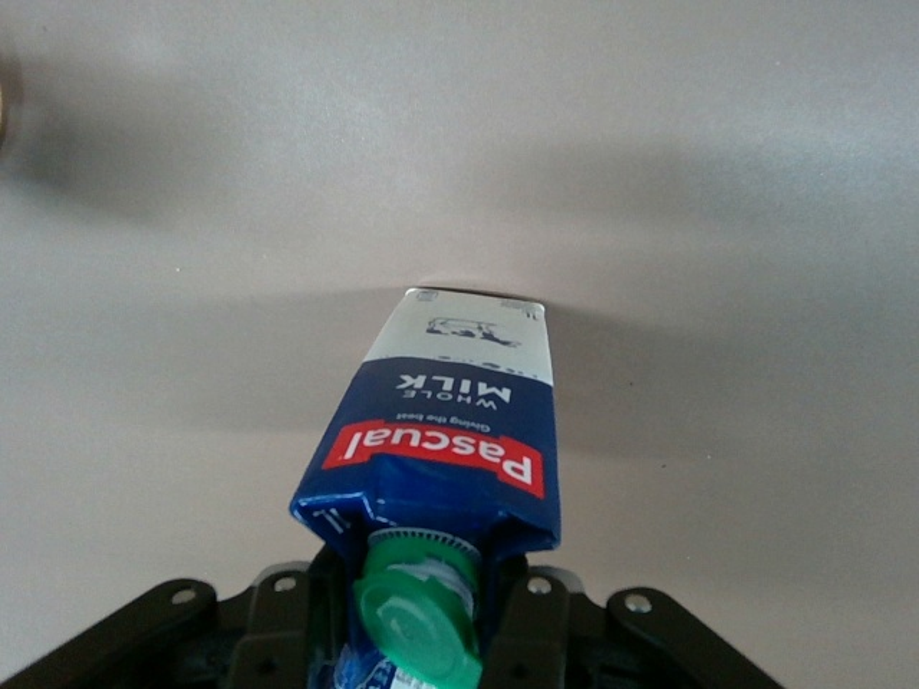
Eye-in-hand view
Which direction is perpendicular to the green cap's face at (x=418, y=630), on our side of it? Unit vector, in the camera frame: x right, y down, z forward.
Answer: [-0.33, 0.29, -0.90]
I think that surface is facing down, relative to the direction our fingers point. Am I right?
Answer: Yep.
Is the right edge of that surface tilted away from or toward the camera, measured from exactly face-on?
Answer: Toward.
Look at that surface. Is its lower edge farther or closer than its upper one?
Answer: Farther.
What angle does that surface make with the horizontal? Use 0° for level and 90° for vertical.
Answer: 15 deg.
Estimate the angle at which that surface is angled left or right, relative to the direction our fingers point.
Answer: Left by 20 deg.
